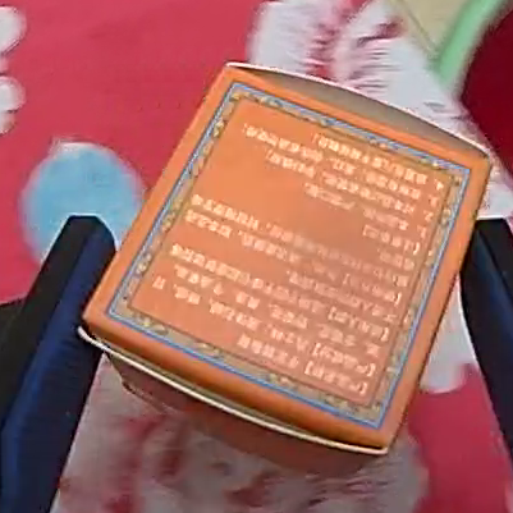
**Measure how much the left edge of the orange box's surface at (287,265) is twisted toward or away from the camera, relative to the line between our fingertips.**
3° toward the camera

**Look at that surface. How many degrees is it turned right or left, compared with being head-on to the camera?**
4° right

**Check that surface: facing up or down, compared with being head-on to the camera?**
Up

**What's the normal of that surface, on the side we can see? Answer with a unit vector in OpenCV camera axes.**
(0.03, -0.36, -0.93)

